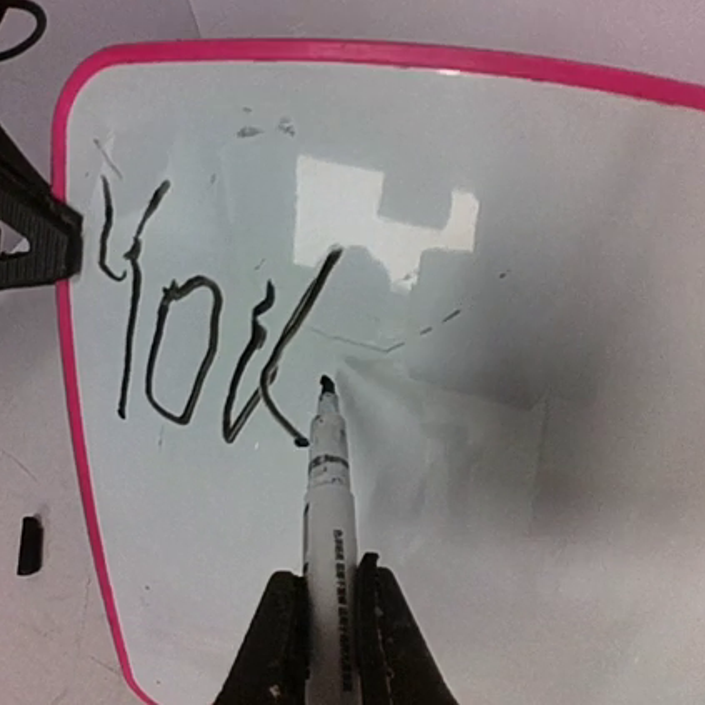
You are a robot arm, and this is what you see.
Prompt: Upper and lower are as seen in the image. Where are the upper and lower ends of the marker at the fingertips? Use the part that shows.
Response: (327, 375) and (332, 704)

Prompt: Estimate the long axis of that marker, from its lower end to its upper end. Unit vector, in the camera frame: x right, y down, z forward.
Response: x=-0.05, y=-0.53, z=0.84

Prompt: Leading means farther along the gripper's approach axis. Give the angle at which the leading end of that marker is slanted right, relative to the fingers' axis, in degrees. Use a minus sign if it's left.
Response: 0

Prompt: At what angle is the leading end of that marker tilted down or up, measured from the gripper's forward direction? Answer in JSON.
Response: {"direction": "up", "degrees": 1}

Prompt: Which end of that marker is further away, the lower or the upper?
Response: The upper end

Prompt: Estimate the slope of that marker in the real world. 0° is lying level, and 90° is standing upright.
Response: 25 degrees

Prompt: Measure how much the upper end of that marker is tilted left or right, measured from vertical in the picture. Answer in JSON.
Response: {"direction": "left", "degrees": 1}

